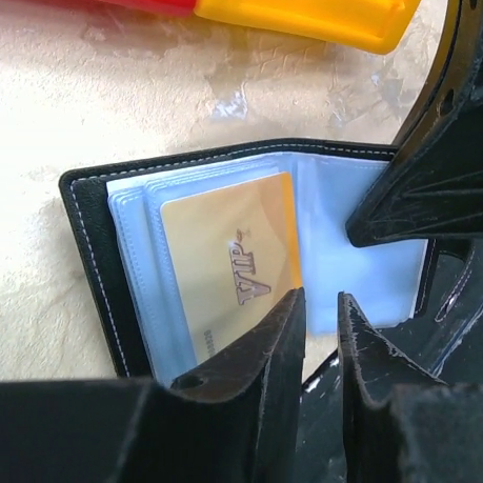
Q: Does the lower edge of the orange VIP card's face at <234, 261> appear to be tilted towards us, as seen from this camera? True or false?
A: false
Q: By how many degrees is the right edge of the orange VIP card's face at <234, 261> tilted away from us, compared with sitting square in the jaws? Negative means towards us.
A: 40
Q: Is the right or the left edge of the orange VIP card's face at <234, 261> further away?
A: the right edge
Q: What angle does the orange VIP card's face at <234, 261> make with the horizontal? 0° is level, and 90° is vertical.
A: 20 deg
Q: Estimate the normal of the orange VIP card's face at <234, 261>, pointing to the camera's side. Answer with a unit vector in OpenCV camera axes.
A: (0.47, 0.26, -0.84)
